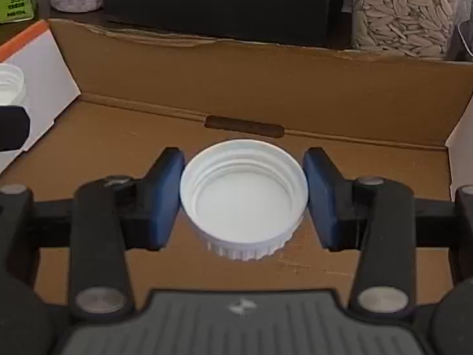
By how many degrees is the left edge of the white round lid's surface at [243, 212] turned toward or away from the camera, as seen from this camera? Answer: 2 degrees away
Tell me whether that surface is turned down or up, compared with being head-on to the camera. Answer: up
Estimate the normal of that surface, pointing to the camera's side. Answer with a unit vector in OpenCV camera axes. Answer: (-0.03, -0.62, -0.78)
